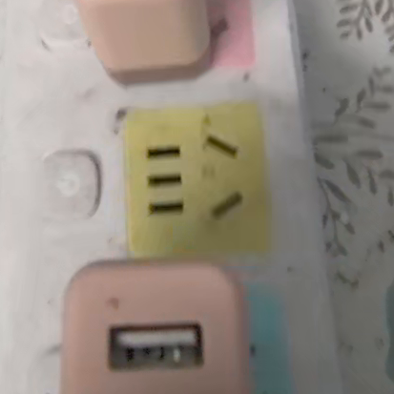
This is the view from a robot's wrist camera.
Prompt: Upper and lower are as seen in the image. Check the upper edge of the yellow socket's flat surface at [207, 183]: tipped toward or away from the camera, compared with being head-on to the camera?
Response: away

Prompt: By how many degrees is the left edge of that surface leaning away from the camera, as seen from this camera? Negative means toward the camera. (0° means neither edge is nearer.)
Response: 3

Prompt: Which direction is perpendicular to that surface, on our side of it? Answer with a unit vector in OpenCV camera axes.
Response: (-0.06, -0.17, -0.98)

